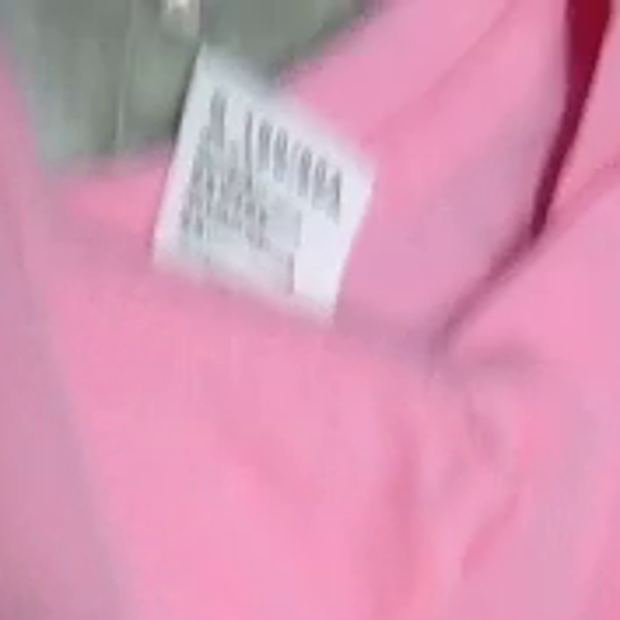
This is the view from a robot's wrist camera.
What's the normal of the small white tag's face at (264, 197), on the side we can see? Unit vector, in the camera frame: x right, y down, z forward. x=0.71, y=-0.20, z=-0.67
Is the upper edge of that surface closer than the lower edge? No
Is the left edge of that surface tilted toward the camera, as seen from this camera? Yes
